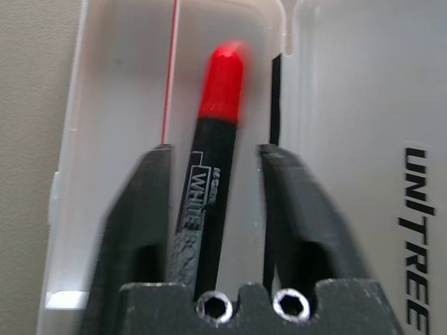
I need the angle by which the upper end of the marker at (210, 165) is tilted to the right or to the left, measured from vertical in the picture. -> right by 9°
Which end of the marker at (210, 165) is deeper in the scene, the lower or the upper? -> upper
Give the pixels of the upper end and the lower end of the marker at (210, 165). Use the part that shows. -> (229, 40) and (189, 297)
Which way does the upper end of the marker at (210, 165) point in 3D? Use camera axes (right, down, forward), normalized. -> [0.15, -0.98, 0.13]
